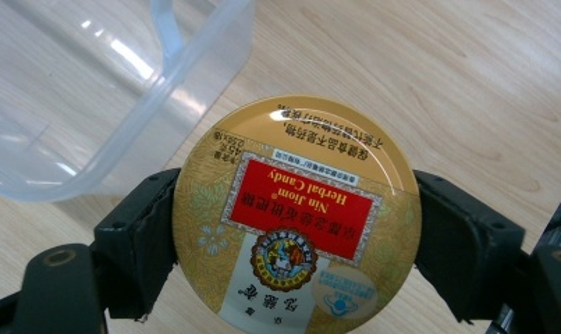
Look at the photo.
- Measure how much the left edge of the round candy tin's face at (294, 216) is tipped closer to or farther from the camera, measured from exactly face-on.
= 4° closer to the camera
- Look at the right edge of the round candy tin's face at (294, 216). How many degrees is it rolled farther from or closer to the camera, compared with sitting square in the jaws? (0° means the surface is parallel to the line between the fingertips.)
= 2° closer to the camera
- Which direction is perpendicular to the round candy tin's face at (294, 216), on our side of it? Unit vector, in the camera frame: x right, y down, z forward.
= [0.03, 0.04, -1.00]
